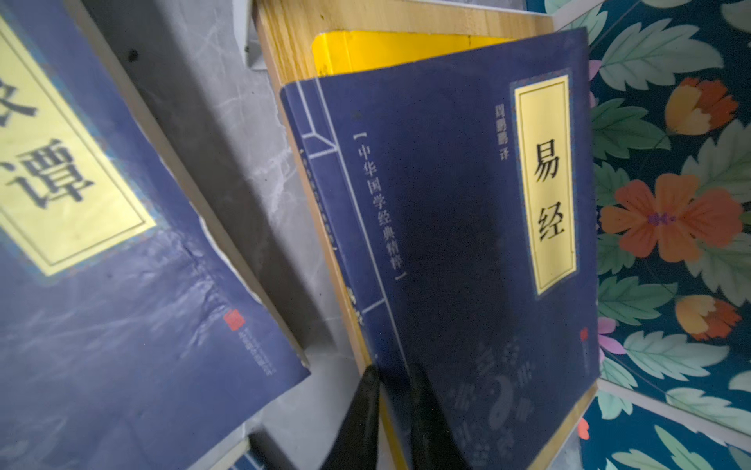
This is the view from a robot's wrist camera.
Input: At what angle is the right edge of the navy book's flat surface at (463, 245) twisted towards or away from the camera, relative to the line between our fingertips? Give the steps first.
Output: Normal (right, down, forward): x=0.41, y=0.09, z=-0.91
Line between the fingertips: x=1.00, y=0.00, z=-0.05
Result: 27° away.
